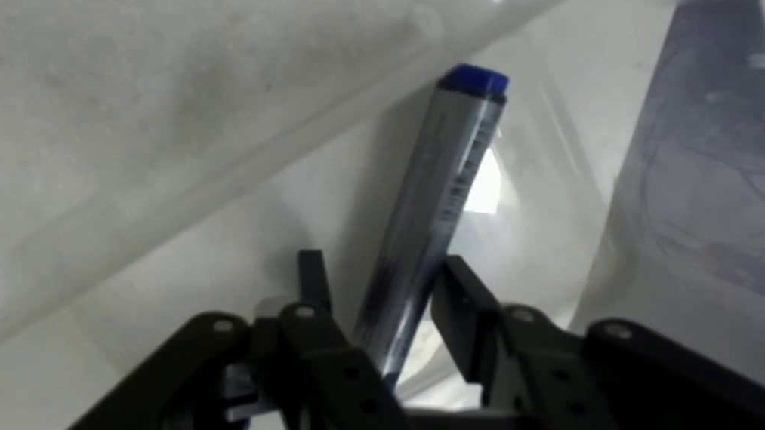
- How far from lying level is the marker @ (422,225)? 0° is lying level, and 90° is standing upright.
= 3 degrees
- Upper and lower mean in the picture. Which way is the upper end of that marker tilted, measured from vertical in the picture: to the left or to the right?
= Right
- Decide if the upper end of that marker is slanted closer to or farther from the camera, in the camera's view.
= Closer
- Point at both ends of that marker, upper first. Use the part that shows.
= (480,67) and (366,376)
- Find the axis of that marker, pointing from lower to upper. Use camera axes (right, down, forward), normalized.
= x=0.31, y=-0.92, z=-0.25
